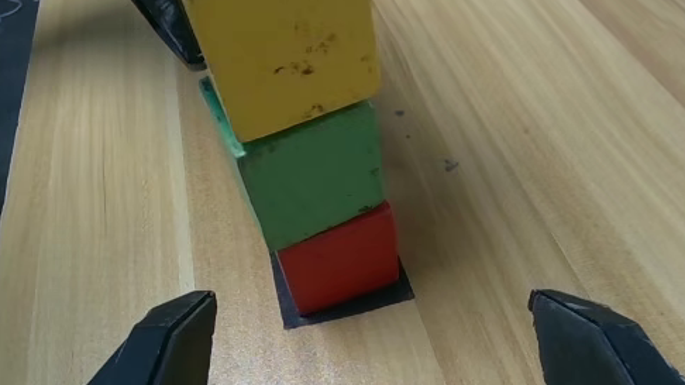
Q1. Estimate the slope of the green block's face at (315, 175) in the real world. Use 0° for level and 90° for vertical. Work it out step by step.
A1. Normal (right, down, forward): [0.36, 0.59, -0.72]
Up: [-0.11, -0.70, -0.71]
Result: 86 deg

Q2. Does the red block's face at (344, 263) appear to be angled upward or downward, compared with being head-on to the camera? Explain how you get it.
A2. Normal (right, down, forward): [0.31, 0.61, -0.73]
Result: Down

